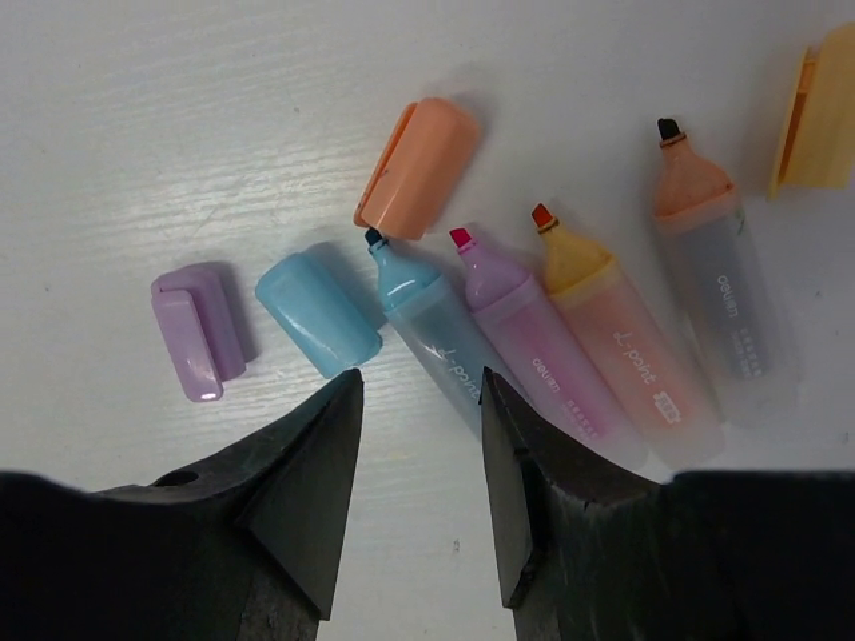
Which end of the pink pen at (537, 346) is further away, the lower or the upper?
lower
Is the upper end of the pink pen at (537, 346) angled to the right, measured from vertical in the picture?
no
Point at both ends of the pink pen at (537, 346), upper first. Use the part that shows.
(452, 230) and (628, 471)
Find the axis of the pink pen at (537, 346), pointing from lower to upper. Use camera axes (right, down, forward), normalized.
[-0.60, -0.78, -0.16]
